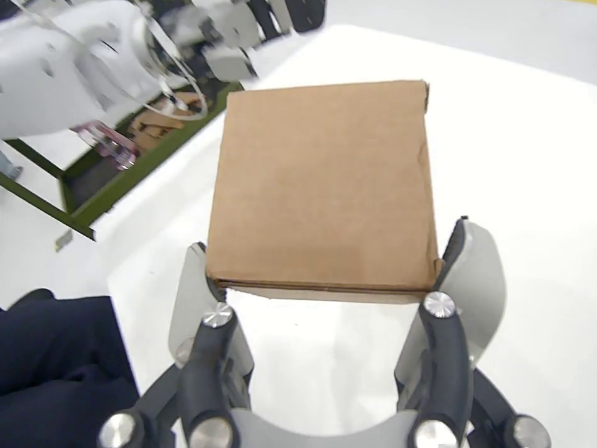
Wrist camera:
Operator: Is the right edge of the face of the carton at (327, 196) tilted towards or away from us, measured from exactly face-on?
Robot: Towards.
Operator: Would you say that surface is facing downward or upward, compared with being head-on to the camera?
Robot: Up.
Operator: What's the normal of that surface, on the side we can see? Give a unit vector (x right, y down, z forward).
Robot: [-0.24, -0.31, -0.92]
